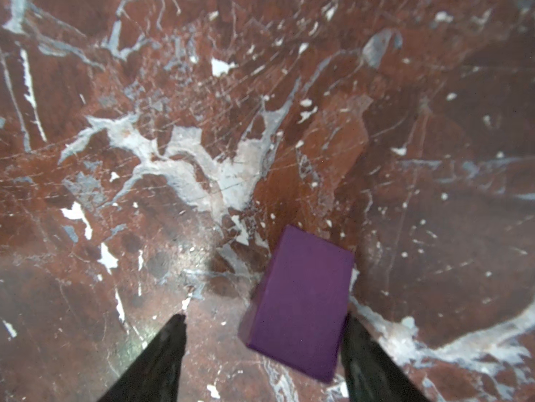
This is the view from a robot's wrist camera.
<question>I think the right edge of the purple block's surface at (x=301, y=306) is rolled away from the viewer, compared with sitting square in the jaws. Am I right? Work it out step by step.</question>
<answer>Normal (right, down, forward): (0.20, -0.39, -0.90)
Line between the fingertips: (1.00, 0.00, 0.04)
Result: yep</answer>
